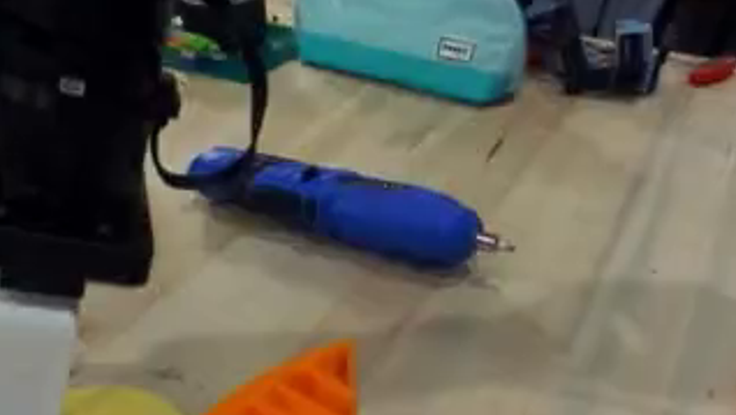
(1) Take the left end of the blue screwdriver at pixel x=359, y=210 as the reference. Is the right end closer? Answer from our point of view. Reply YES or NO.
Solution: YES
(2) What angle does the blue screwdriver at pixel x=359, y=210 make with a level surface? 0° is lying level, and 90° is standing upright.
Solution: 1 degree.
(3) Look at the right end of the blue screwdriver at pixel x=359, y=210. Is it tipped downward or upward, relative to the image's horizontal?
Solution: Down.
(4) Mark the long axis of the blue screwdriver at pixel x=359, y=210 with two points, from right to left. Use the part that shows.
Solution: x=511, y=252 and x=204, y=168
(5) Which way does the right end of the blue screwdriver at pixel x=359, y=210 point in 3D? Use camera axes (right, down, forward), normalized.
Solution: x=0.89, y=0.24, z=-0.39
